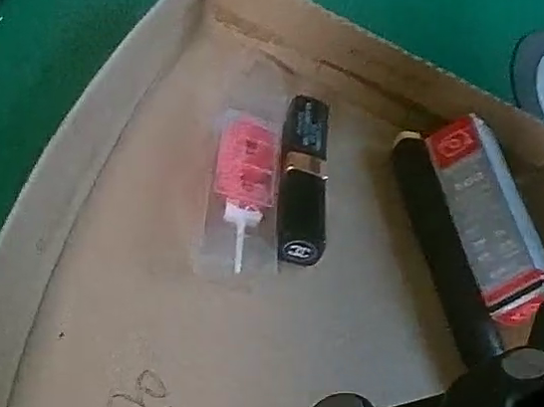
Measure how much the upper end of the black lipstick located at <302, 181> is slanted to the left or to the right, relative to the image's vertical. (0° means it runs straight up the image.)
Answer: to the right by 1°
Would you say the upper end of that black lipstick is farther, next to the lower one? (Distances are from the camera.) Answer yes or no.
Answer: yes
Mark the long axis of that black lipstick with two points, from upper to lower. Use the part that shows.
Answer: <306, 95> and <303, 266>
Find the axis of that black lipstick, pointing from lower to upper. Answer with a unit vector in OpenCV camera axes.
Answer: (0.05, -0.84, 0.55)
